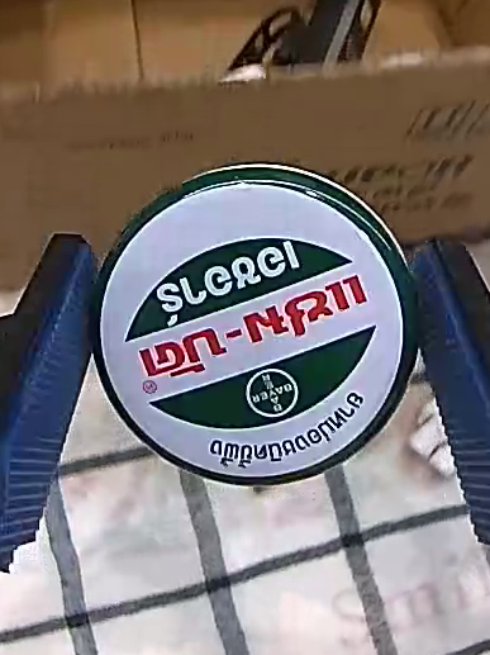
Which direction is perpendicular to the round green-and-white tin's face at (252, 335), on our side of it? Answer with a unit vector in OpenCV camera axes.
(-0.08, 0.17, -0.98)
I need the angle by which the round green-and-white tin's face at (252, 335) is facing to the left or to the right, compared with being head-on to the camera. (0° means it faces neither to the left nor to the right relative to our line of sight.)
Left by 4°.
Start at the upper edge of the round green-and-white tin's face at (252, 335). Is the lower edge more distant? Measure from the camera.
Yep.
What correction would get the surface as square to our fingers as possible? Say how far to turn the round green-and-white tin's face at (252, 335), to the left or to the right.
Turn it right by 5°.
